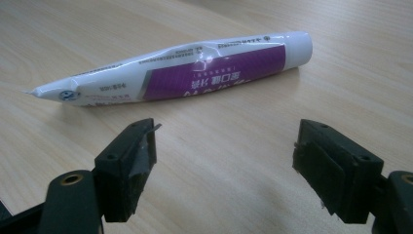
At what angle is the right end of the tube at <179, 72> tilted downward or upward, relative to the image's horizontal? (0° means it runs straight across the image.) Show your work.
Ends: right <312, 47>; left <33, 101>
Result: Upward by 11 degrees.
